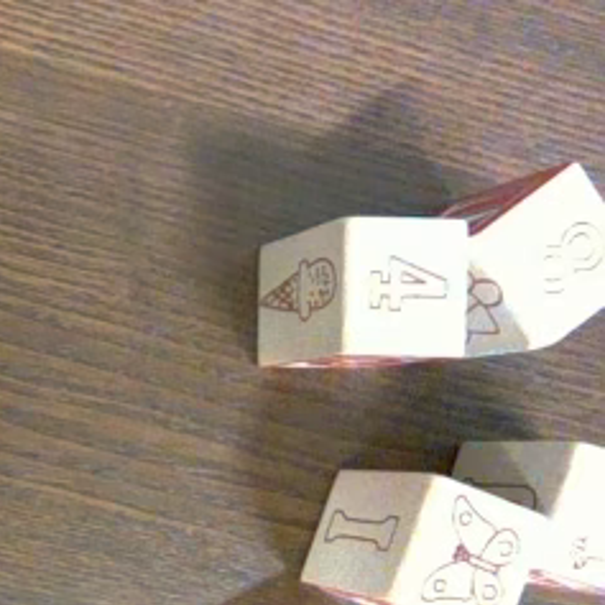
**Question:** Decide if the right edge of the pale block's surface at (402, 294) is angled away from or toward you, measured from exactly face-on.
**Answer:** Away

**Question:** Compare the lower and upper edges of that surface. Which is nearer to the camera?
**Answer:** Lower

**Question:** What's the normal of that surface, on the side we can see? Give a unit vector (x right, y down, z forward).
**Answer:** (0.57, -0.13, -0.81)

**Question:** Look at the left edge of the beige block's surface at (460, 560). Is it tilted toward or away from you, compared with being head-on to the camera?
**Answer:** Toward

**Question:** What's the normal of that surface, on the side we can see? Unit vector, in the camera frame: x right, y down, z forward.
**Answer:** (0.57, -0.15, -0.80)

